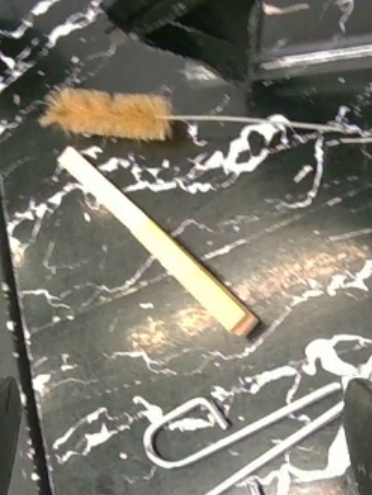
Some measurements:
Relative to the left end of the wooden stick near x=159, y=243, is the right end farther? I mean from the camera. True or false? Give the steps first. Ends: right x=251, y=331; left x=63, y=152
Axis, left to right (right, down, forward): (0.59, 0.54, -0.60)
Result: false
